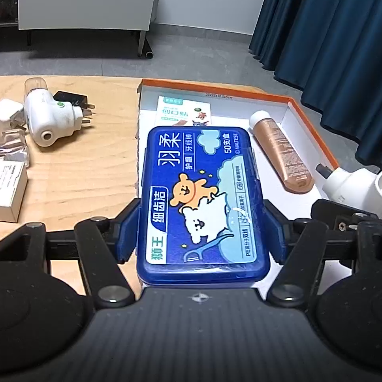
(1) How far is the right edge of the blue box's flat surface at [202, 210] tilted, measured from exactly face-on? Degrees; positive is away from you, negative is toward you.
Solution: 2
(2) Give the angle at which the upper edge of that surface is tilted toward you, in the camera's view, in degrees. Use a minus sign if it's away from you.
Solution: -29
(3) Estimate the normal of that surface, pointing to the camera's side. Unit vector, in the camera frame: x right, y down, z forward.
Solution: [0.00, -0.54, -0.84]
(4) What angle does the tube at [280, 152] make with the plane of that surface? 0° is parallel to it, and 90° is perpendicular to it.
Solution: 5 degrees
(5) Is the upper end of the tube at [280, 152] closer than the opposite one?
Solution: no
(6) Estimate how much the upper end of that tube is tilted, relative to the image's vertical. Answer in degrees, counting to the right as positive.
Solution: -31
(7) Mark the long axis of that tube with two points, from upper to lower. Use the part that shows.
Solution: [255, 112] and [304, 194]
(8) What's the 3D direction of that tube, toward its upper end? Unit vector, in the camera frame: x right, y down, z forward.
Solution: [-0.33, -0.84, 0.43]
